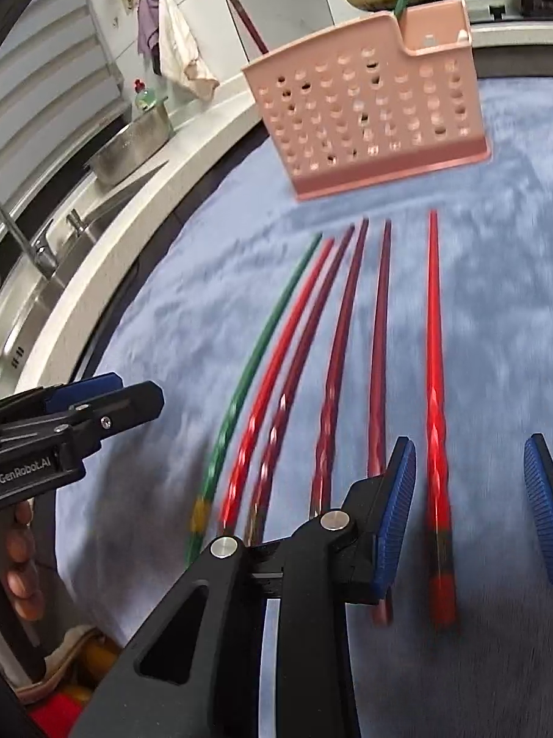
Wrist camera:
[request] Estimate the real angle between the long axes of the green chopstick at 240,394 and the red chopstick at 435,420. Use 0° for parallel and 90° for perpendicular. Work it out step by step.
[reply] Ends: upper 320,233; lower 189,563
Axis, lower to upper (right, down, forward): [0.37, -0.86, 0.35]
Other ends: upper 434,210; lower 445,627
Other axis, lower to upper: [0.21, -0.85, 0.48]
Result: 12 degrees
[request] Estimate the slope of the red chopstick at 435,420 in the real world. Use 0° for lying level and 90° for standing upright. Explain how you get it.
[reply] Ends: lower 445,627; upper 434,210
Axis, upper to lower (right, down, forward): [-0.21, 0.85, -0.48]
Up: [-0.55, -0.51, -0.66]
Result: 0 degrees
